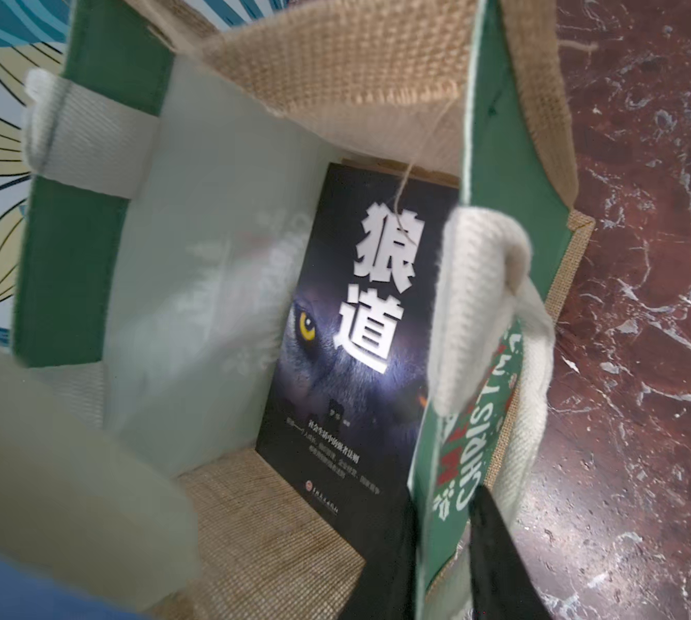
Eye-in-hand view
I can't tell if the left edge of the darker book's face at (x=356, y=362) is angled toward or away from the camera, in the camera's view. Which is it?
away

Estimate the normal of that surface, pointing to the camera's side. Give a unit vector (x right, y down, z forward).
[-0.70, -0.06, -0.71]

